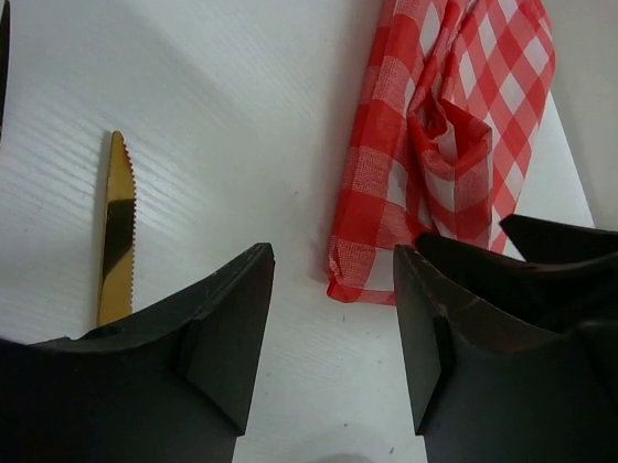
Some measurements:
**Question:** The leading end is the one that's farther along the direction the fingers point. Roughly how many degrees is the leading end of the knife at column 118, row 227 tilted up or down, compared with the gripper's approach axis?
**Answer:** Up by 39 deg.

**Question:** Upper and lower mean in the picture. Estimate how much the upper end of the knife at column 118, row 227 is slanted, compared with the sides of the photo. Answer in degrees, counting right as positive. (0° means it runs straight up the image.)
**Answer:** 2

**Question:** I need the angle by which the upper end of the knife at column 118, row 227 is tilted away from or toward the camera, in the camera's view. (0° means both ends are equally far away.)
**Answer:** Toward by 4 deg.

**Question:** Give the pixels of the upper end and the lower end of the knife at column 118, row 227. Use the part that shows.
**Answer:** column 121, row 132 and column 115, row 324

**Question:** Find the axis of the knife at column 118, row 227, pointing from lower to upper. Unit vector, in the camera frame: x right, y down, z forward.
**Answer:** x=0.03, y=-1.00, z=-0.07

